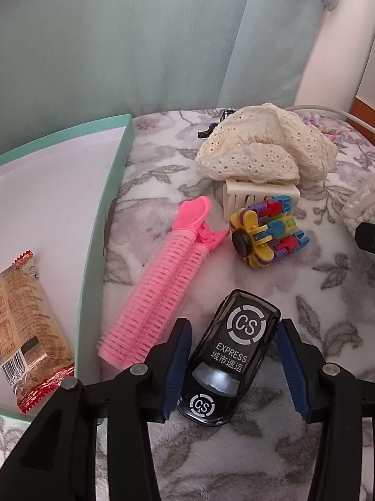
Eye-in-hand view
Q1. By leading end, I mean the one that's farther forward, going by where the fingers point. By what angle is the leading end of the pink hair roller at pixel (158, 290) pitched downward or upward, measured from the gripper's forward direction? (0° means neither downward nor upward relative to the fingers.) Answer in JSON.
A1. {"direction": "up", "degrees": 41}

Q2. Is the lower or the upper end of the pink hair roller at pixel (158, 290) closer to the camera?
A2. lower

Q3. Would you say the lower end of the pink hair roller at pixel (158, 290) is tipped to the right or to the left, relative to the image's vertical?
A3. left

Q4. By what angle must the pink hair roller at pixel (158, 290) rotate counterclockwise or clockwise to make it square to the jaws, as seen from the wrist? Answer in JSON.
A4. {"turn": "CCW", "degrees": 32}

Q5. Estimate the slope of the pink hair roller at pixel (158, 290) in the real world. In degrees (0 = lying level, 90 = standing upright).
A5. 1 degree

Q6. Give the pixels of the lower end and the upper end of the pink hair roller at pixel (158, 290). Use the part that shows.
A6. (106, 381) and (215, 203)

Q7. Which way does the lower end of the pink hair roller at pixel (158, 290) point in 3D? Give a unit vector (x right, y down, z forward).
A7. (-0.48, 0.74, -0.48)

